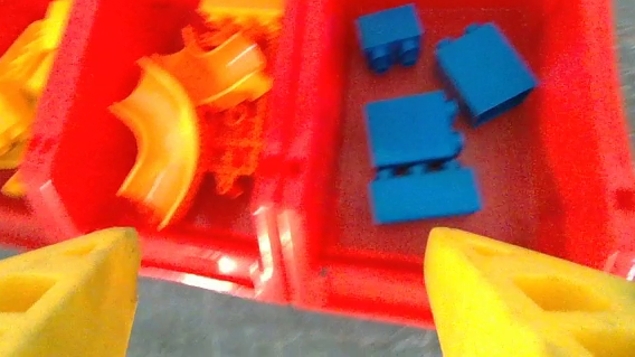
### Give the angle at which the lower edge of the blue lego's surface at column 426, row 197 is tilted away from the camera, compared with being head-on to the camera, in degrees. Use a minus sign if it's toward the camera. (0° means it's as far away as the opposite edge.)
-6

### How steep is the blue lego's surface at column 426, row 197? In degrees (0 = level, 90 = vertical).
2 deg.

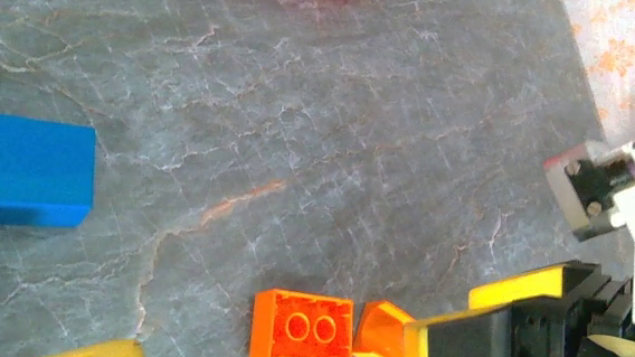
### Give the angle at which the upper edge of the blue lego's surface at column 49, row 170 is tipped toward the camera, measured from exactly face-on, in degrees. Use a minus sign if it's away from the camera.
-17

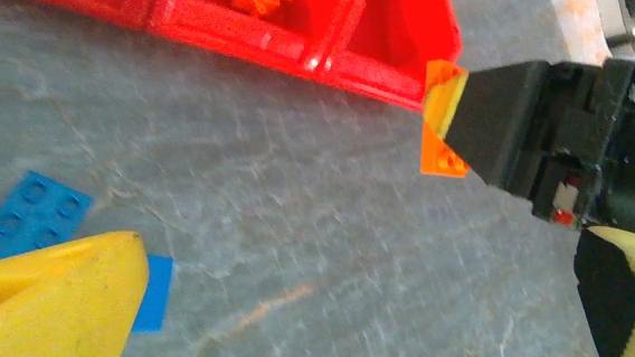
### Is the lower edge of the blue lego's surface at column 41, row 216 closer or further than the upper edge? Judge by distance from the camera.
Closer.

